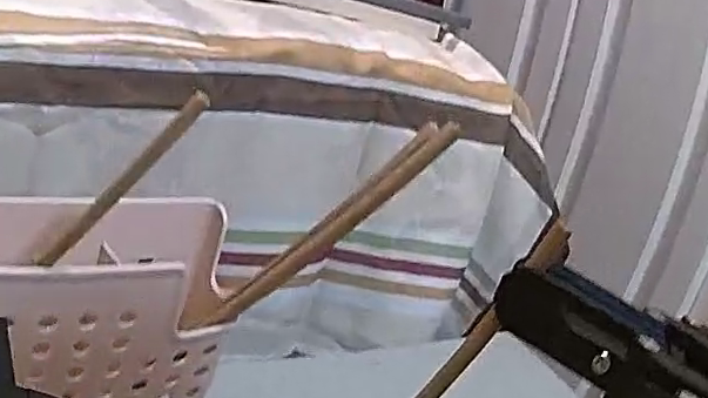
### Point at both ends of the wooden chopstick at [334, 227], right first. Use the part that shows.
[453, 122] and [207, 325]

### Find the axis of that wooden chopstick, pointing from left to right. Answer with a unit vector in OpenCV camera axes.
[0.78, -0.62, -0.12]

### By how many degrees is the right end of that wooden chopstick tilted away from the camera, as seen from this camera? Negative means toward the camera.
-10

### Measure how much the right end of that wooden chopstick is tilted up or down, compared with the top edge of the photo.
Up by 40°

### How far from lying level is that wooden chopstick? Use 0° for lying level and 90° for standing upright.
57°

